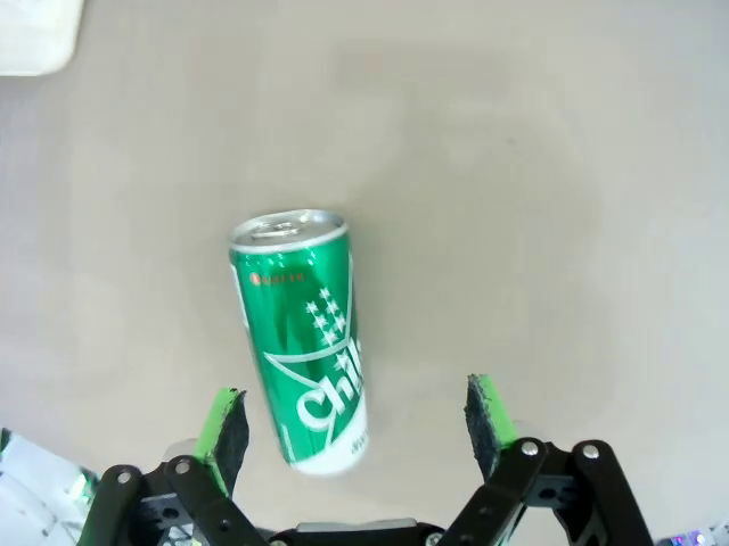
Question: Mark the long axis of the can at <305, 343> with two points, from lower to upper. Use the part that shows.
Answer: <332, 474> and <282, 212>

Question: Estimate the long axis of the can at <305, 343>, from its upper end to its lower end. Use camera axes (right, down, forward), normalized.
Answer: (0.10, 0.94, 0.33)

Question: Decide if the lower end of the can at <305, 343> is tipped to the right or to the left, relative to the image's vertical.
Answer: right

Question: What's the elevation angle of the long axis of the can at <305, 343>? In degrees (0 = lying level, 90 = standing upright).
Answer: 4°

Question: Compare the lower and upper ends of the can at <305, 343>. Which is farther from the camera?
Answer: lower

